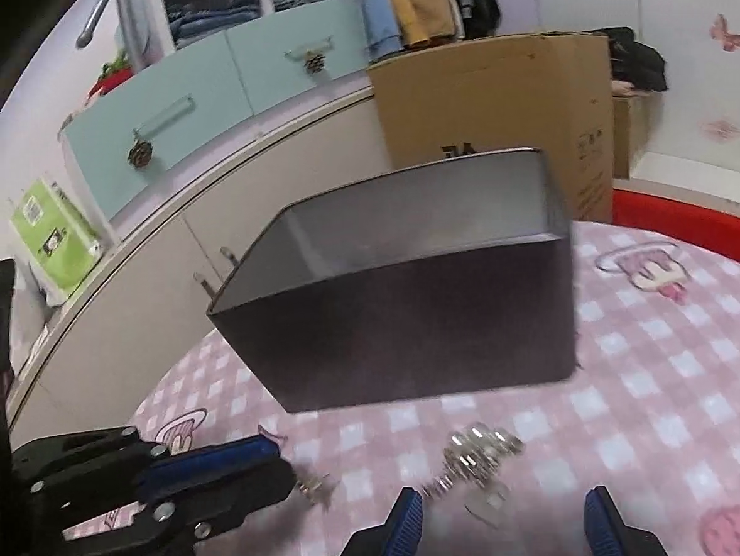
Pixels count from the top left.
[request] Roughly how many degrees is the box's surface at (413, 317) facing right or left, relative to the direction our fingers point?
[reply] Right by 3°
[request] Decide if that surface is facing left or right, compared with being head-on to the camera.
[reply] Left
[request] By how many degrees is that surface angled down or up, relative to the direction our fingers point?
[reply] Down by 38°
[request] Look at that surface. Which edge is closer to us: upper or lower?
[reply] The upper edge
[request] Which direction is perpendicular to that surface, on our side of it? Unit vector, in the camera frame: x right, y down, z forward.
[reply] (-0.21, 0.58, -0.79)
